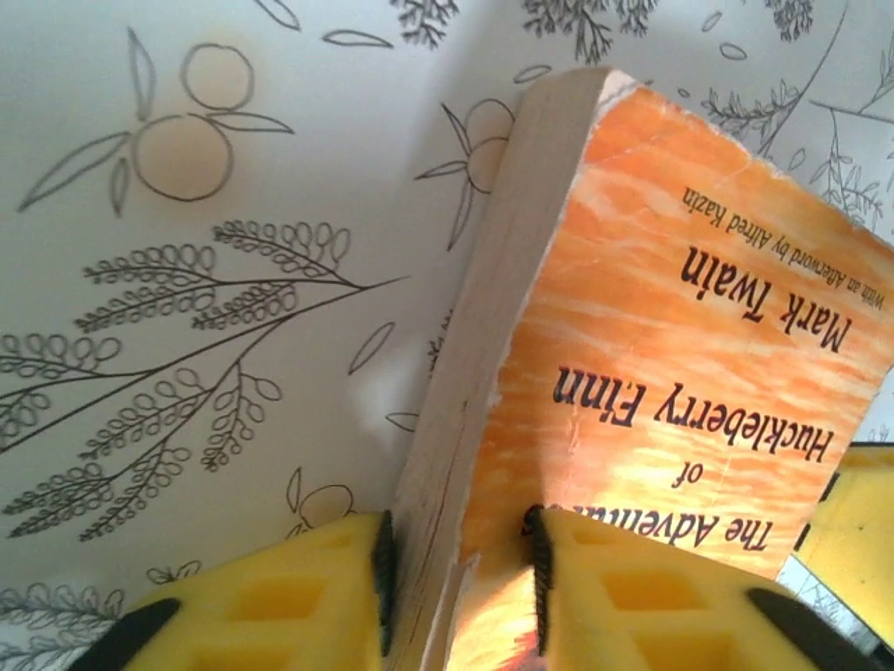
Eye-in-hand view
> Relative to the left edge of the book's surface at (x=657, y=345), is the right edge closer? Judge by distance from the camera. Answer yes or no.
no
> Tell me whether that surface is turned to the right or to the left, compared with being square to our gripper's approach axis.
right
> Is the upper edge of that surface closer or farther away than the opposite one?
closer
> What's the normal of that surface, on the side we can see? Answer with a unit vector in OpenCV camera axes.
[0.40, 0.32, -0.86]
